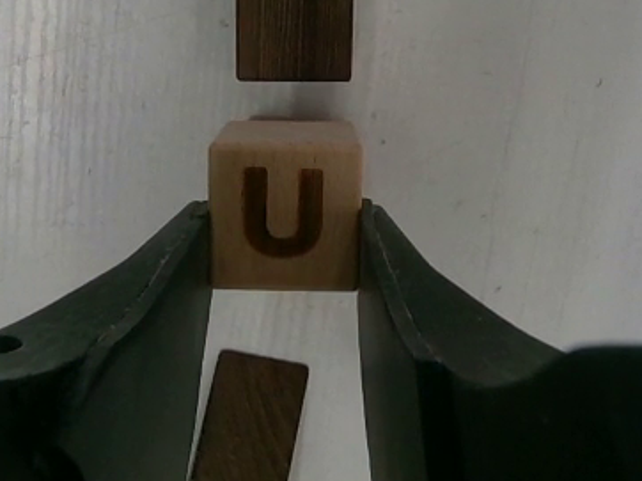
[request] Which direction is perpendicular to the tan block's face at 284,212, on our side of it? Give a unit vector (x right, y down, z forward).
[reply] (0.06, 0.31, -0.95)
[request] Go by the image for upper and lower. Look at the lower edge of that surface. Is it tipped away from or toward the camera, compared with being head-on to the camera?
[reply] away
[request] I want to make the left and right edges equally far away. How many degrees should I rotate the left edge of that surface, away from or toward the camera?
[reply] turn it 1° away from the camera
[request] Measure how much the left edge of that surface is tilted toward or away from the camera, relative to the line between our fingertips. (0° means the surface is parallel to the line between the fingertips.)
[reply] 3° toward
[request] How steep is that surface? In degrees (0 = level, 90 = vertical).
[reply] 1°
